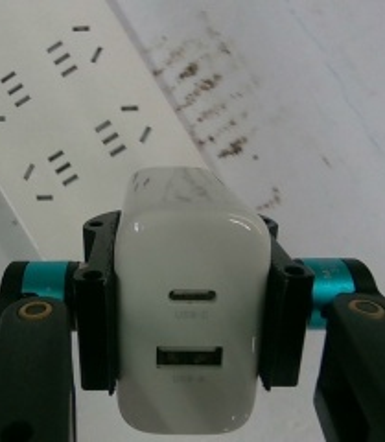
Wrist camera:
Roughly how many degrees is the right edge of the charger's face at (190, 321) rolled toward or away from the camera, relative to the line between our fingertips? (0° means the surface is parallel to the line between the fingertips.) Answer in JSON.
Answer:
{"direction": "toward", "degrees": 1}
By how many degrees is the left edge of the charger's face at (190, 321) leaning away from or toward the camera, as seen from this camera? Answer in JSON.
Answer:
{"direction": "toward", "degrees": 7}
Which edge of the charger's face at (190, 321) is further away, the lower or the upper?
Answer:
Lower.
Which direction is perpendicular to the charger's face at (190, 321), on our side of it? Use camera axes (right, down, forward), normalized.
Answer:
x=0.12, y=0.25, z=-0.96
